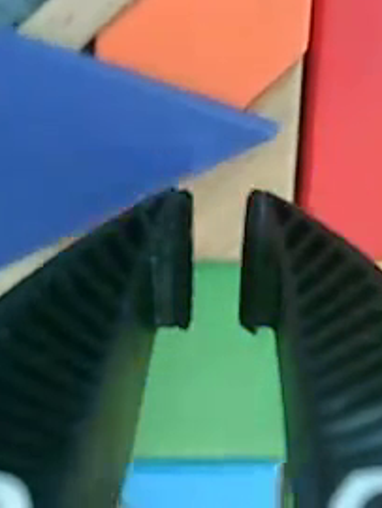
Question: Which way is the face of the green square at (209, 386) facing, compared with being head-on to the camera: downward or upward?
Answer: down

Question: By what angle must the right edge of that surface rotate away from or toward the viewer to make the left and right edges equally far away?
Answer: turn it toward the viewer by 3°

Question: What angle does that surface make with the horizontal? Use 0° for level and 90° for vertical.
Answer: 1°

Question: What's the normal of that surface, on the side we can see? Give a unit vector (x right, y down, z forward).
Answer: [0.03, 0.33, -0.94]

